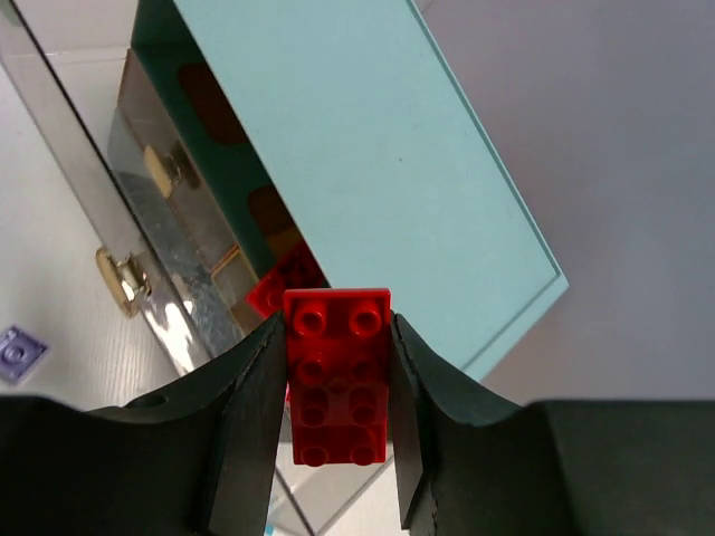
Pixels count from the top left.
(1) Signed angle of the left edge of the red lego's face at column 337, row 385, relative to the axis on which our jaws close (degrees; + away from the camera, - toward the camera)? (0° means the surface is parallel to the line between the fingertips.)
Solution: 0
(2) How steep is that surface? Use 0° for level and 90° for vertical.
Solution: 44 deg.
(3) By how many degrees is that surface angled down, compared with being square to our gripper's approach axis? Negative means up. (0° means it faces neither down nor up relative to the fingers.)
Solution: -40
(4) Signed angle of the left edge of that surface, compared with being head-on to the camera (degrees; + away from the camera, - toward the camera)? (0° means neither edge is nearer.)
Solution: 3
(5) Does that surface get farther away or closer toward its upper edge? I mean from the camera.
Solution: Closer.
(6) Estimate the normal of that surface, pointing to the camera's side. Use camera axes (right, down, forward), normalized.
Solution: (0.00, 0.17, -0.99)
